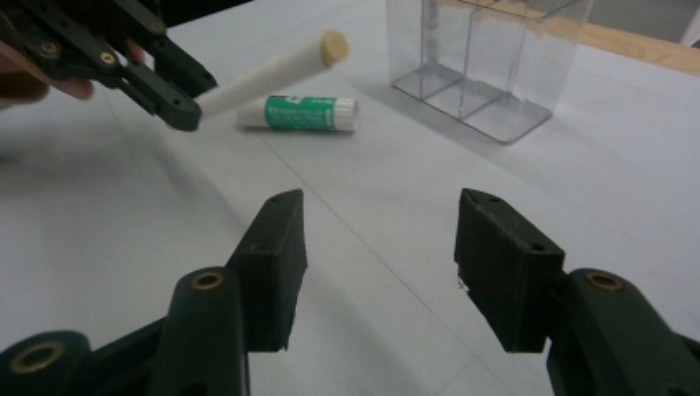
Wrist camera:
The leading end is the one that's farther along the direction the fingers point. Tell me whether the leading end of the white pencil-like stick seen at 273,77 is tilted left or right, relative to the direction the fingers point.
left

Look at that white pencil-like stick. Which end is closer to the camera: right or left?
the right end

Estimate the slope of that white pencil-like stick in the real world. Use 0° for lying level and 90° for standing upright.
26 degrees

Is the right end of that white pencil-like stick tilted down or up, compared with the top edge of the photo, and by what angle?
up by 24 degrees

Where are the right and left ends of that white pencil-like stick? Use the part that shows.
347,44 and 198,111

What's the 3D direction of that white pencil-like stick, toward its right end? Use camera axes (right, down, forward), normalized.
[0.73, -0.03, -0.68]

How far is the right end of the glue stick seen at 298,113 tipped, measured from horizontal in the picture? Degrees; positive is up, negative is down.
-1

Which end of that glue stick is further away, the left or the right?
the left end

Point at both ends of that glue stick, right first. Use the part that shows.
357,114 and 237,112

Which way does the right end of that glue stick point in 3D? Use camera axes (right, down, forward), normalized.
[0.97, 0.07, -0.23]

